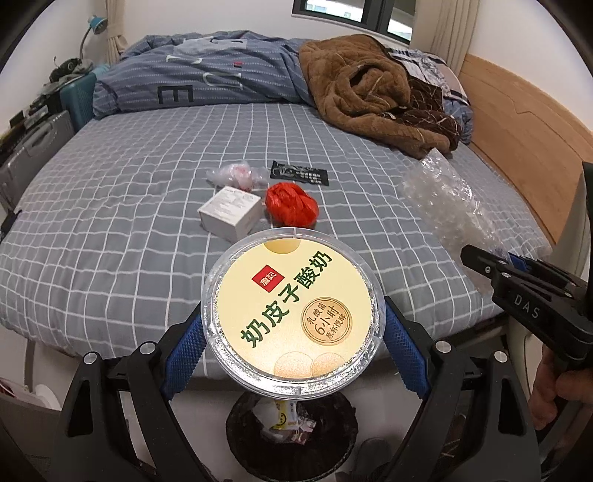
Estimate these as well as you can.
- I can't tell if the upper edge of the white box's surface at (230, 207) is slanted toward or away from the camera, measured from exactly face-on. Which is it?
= Away from the camera
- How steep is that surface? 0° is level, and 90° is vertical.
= 4 degrees
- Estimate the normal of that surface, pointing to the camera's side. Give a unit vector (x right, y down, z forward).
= [0.07, -0.65, -0.76]
